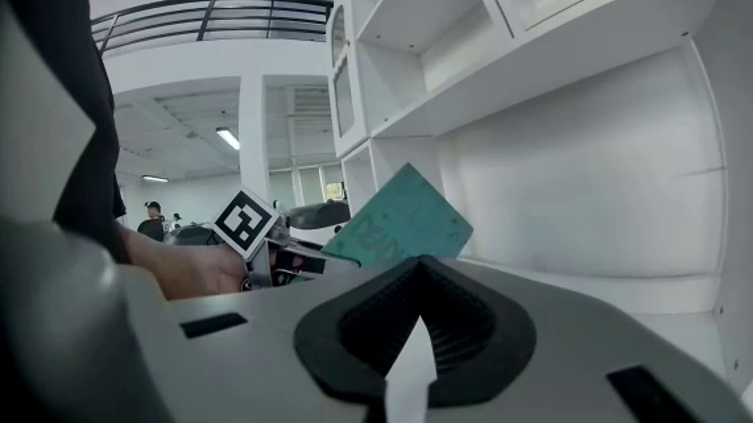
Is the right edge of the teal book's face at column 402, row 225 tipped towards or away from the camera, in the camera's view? away from the camera
